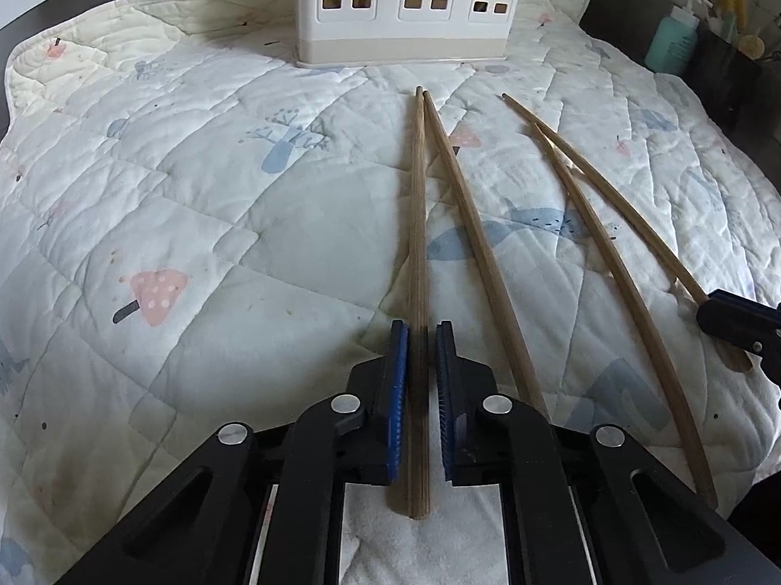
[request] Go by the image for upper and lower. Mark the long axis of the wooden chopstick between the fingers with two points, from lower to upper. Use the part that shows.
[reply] (418, 519) and (419, 87)
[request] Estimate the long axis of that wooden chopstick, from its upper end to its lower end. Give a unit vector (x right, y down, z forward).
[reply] [-0.05, 0.86, -0.51]
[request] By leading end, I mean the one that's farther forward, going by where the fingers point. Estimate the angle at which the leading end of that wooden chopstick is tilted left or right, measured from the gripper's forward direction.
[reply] 0°
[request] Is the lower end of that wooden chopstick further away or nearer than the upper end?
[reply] nearer
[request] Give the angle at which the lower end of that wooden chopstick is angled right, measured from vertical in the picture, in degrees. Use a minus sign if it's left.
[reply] 0
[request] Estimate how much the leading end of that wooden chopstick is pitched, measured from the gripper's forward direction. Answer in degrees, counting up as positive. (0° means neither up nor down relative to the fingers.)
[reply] 36
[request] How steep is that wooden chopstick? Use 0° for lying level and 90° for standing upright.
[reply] 1°
